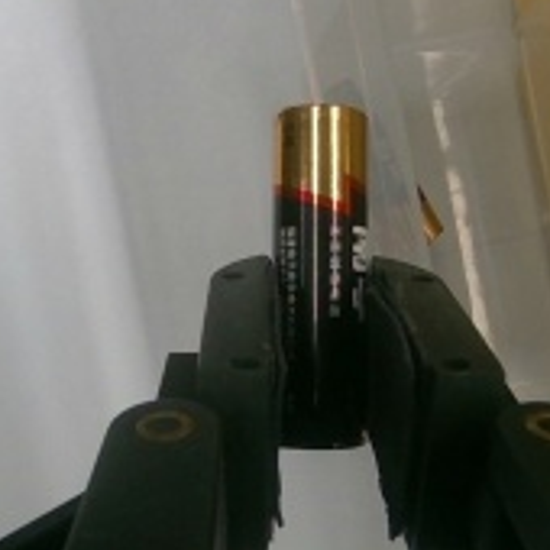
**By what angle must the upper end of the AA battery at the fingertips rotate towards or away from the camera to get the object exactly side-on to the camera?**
turn it away from the camera by 7°

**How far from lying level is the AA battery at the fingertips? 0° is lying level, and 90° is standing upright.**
6°

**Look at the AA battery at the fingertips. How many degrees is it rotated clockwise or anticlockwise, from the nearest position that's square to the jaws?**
0°

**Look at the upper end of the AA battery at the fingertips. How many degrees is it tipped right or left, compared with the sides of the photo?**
right by 1°

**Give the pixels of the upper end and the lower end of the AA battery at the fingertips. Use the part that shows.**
(x=331, y=105) and (x=324, y=448)

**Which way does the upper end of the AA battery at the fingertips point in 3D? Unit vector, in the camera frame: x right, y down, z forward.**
[0.01, -0.99, -0.11]

